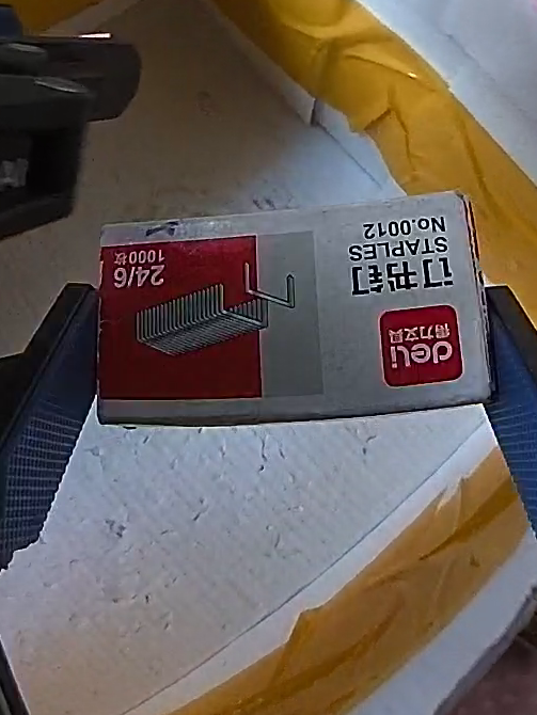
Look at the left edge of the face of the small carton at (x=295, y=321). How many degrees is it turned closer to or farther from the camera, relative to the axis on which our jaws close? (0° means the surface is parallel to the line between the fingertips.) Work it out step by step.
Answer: Normal (right, down, forward): (-0.15, -0.14, -0.98)
Line between the fingertips: (1.00, 0.01, -0.02)
Result: 7 deg farther
